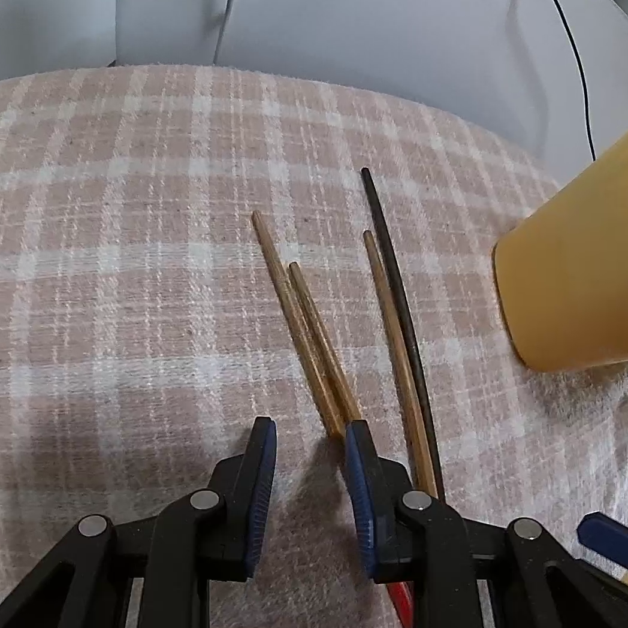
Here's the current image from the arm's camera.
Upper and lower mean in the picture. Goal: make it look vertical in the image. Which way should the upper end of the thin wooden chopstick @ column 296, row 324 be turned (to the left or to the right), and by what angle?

turn it right by 20 degrees

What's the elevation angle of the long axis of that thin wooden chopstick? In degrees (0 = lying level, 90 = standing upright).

2 degrees

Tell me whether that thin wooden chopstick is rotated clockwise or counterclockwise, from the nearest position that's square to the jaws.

CCW

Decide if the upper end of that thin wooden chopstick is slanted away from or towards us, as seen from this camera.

away

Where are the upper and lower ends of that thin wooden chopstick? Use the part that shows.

column 254, row 210 and column 338, row 439

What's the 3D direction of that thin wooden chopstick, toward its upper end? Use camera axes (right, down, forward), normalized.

[-0.35, -0.91, 0.23]

